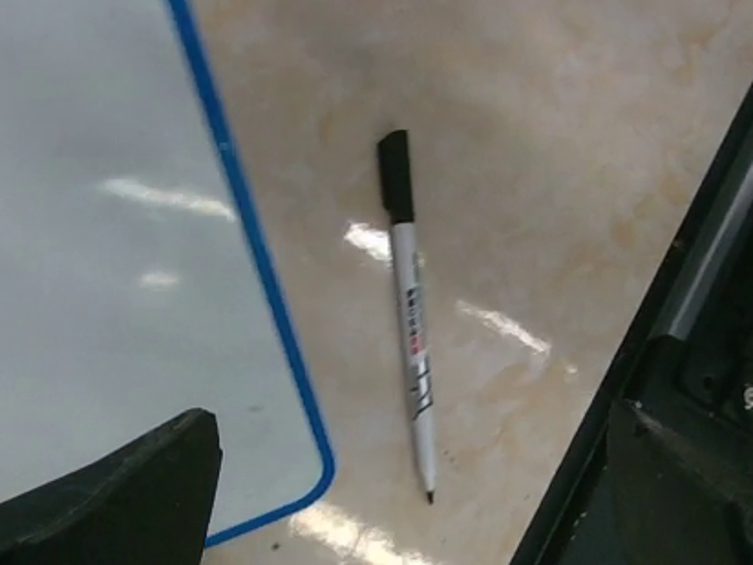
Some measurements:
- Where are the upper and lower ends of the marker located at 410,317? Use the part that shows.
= 390,131 and 430,502
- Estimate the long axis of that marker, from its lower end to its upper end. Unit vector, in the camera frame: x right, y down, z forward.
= (-0.11, -0.99, 0.08)
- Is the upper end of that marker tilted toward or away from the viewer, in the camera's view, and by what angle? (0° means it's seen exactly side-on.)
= 2 deg away
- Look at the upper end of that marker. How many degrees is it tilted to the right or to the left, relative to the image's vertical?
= 6 deg left
